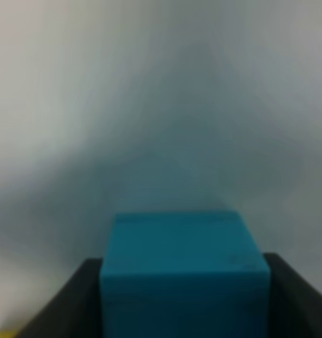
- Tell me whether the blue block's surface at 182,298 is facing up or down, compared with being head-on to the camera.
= Down.
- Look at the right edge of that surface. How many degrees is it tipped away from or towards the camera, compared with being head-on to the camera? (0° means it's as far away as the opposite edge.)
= Away by 5 degrees.
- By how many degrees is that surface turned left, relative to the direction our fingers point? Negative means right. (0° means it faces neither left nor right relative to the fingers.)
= 0
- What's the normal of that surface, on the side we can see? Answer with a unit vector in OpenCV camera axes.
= [0.03, 0.20, -0.98]
